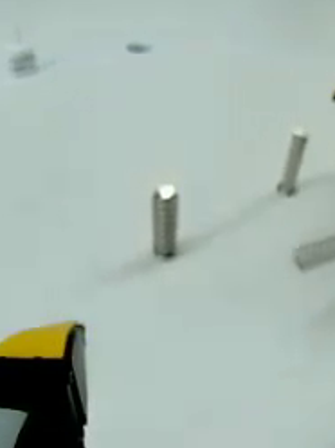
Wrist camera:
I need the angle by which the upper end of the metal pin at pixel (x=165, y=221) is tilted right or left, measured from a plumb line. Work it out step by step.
Ends: upper (x=166, y=185); lower (x=164, y=256)
Axis, lower to upper (right, down, forward): (0.03, -0.70, -0.72)
Up: (0.00, -0.67, -0.75)
Result: Right by 2°
